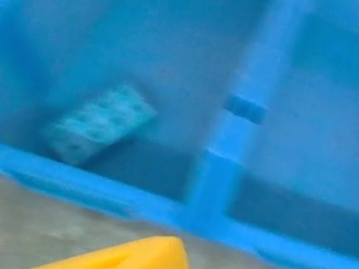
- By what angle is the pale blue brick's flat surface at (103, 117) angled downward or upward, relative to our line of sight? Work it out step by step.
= Normal (right, down, forward): [-0.01, -0.26, -0.97]
Result: 17 deg up.
